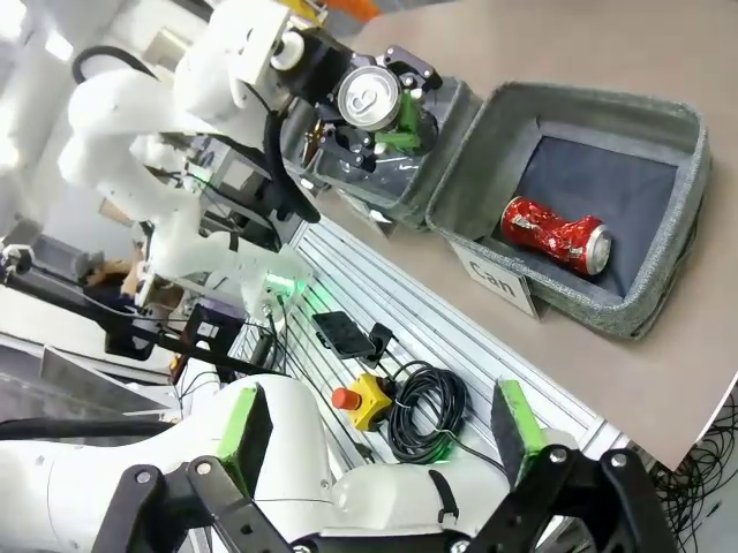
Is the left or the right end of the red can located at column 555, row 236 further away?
Left.
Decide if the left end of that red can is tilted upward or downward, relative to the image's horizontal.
Up.
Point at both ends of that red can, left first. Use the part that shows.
column 501, row 216 and column 608, row 258
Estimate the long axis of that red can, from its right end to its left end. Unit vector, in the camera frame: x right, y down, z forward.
[-0.52, -0.36, 0.77]
